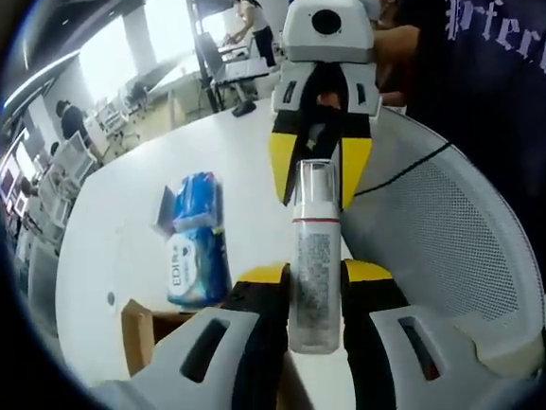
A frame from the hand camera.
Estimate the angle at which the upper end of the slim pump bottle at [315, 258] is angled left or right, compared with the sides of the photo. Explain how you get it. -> Ends: upper [315, 159]; lower [314, 354]
Result: 0°.
